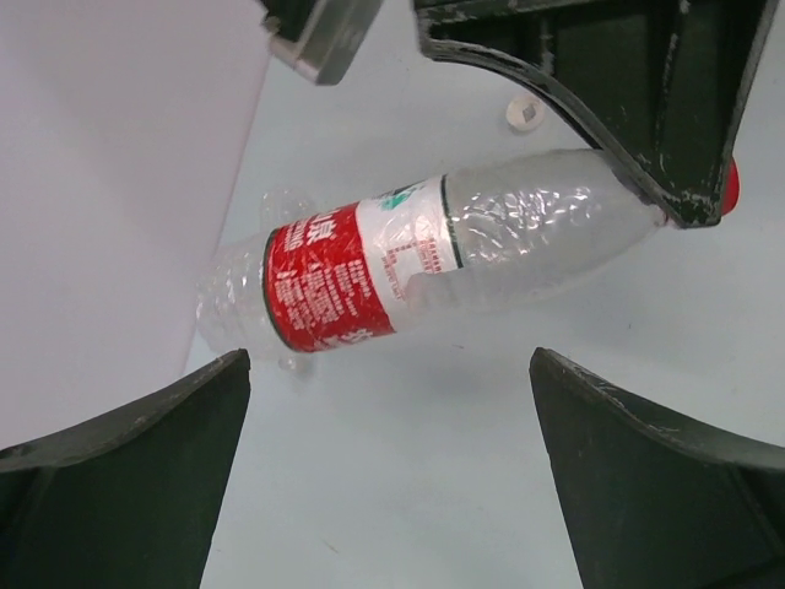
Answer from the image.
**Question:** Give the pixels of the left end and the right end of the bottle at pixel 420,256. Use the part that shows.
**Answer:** 197,323 and 659,186

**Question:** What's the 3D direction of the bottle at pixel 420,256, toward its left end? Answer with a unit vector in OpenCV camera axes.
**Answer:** [-0.94, 0.27, 0.21]

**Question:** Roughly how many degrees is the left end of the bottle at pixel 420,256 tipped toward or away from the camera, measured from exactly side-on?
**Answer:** 9° away from the camera

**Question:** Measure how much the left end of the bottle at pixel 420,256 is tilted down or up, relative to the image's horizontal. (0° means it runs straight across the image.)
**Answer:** 17° down

